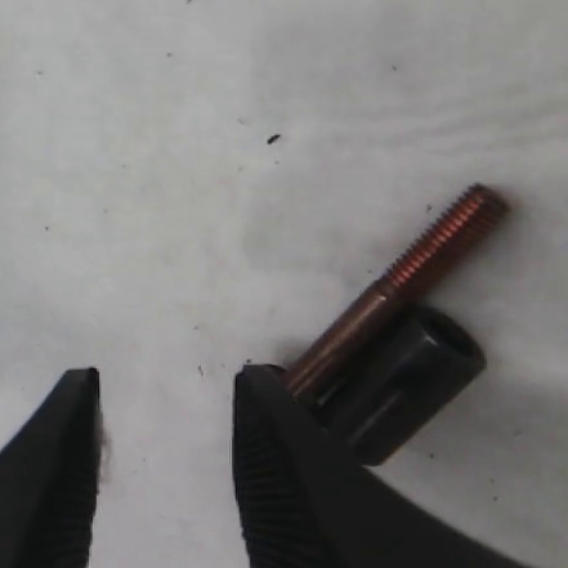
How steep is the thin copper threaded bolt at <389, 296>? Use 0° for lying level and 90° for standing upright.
6°
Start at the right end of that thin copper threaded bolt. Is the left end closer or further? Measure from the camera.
further
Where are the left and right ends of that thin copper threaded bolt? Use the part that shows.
<289, 390> and <498, 193>
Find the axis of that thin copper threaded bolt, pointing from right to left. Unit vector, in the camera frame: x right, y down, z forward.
(-0.63, 0.68, 0.36)
